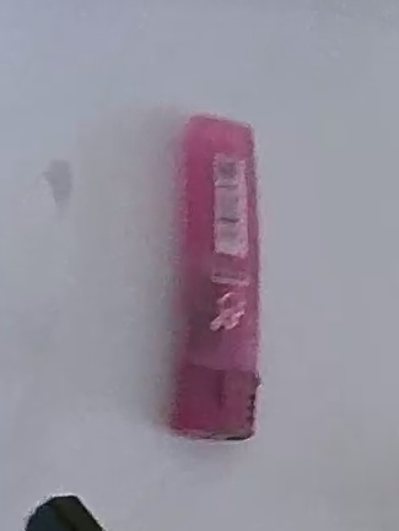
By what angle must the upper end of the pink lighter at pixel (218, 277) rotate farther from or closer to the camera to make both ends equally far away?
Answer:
turn it closer to the camera by 21°
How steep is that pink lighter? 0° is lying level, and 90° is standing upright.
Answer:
1°
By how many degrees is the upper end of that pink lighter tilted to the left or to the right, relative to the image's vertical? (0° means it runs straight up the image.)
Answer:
0°
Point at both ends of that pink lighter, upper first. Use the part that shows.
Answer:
(209, 115) and (212, 440)
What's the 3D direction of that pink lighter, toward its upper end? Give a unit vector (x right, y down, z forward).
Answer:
x=0.00, y=-0.94, z=0.35
